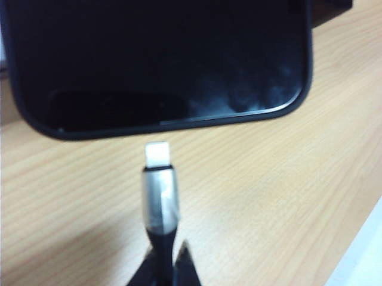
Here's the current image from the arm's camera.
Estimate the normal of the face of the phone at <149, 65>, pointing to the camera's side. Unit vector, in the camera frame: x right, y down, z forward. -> x=0.19, y=0.05, z=-0.98
